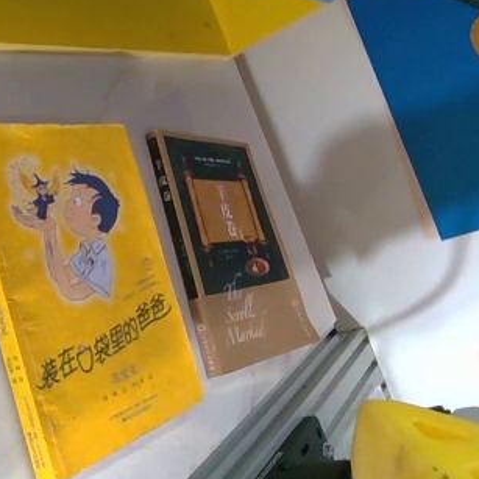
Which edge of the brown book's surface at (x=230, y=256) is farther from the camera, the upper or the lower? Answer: the upper edge
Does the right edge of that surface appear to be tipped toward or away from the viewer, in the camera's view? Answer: away from the viewer
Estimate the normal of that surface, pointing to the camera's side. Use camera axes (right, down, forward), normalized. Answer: x=0.79, y=-0.30, z=-0.54
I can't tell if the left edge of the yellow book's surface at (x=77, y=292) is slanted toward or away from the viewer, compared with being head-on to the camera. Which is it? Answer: toward the viewer
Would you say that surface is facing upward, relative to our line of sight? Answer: yes
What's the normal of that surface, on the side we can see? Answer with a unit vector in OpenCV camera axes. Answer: x=0.80, y=-0.28, z=-0.54
